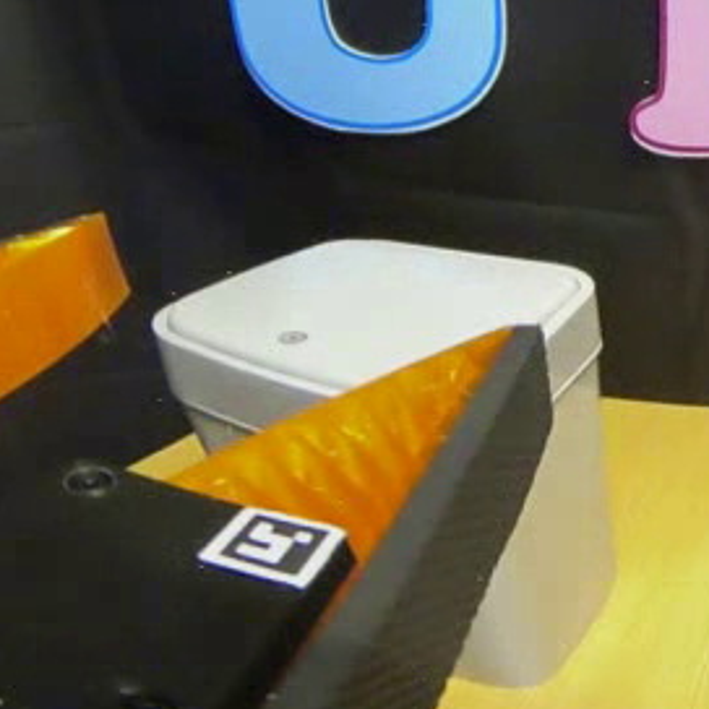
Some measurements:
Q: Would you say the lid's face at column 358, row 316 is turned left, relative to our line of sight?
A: yes
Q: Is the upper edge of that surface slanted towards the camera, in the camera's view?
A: no
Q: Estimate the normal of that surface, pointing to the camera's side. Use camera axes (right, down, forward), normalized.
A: x=-0.14, y=-0.88, z=-0.46
